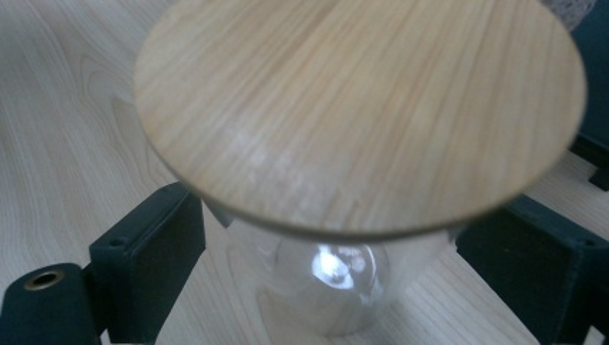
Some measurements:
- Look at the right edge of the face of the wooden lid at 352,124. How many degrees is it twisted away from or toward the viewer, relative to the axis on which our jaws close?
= toward the viewer by 4 degrees
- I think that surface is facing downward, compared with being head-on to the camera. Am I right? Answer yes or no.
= no
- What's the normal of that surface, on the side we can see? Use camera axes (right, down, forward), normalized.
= [-0.07, -0.51, -0.85]
